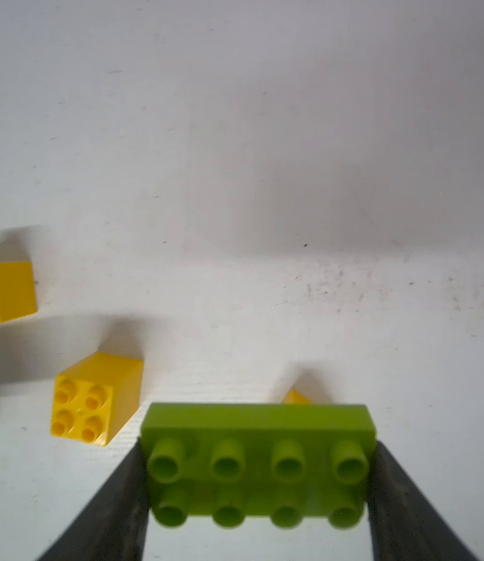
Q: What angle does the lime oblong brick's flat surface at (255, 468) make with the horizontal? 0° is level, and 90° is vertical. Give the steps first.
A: Normal (right, down, forward): x=-0.07, y=0.24, z=-0.97
Up: x=-0.09, y=0.10, z=-0.99
Result: 9 degrees
